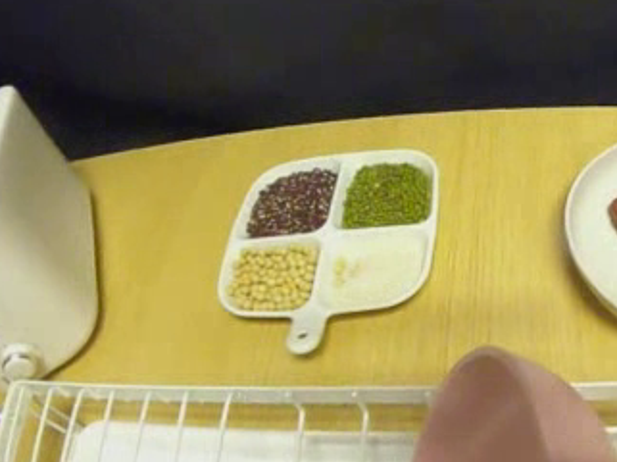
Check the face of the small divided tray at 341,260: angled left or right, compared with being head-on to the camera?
Left
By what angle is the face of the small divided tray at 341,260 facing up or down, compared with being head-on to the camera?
38° up
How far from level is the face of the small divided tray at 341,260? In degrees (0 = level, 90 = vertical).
1°
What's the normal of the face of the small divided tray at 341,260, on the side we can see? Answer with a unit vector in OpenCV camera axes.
(-0.31, -0.64, -0.71)
